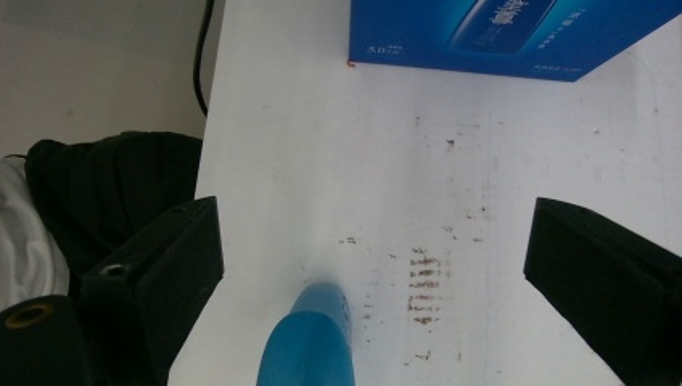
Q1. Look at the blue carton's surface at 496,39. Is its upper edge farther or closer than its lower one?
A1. Closer.

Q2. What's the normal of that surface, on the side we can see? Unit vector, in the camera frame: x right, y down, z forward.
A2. (-0.10, 0.99, -0.13)

